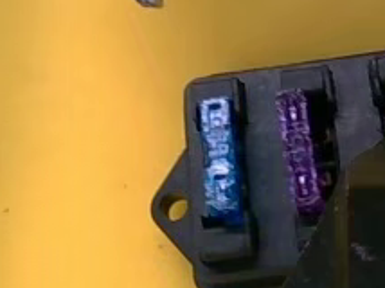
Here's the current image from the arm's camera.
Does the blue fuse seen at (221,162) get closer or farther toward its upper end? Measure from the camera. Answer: farther
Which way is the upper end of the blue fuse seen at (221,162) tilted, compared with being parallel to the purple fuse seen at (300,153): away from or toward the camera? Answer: away from the camera
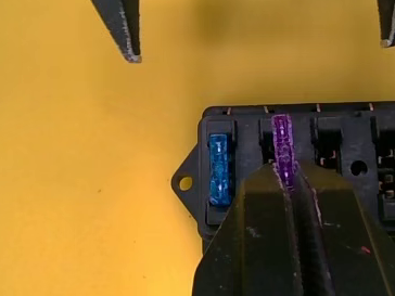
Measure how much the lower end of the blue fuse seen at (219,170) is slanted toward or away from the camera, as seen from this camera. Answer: 5° toward the camera
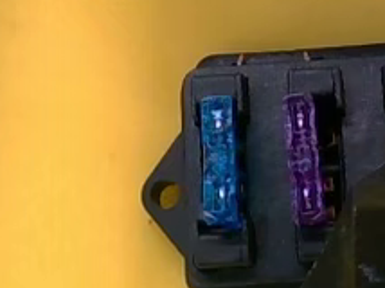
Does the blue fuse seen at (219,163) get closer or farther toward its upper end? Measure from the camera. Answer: farther
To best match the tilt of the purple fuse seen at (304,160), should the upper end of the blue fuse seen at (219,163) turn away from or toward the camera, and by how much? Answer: turn it 3° toward the camera
